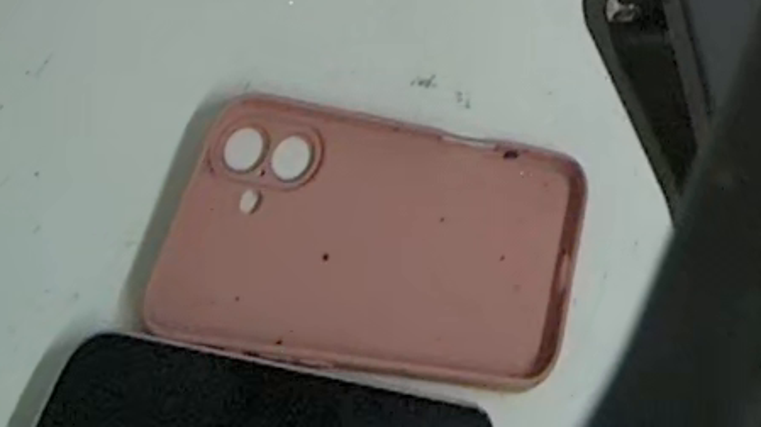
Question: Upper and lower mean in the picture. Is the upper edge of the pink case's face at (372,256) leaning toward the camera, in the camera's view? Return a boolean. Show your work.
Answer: Normal (right, down, forward): (0.13, -0.30, -0.94)
Result: false

